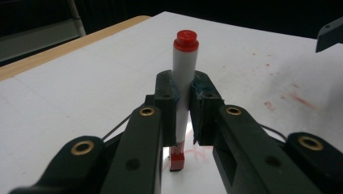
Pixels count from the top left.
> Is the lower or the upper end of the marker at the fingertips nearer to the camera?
Upper
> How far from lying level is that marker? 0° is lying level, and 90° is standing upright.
81 degrees
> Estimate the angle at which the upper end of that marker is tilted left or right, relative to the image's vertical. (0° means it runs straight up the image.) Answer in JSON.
{"direction": "right", "degrees": 4}
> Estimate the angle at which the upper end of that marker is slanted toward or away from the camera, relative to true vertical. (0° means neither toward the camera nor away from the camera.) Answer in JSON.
{"direction": "away", "degrees": 9}
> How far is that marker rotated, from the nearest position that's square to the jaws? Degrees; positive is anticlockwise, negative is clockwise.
-1
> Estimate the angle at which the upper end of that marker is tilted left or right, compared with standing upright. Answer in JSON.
{"direction": "right", "degrees": 2}
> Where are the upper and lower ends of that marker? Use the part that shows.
186,30 and 177,171
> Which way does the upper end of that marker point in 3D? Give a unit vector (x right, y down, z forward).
[0.02, -0.85, -0.53]
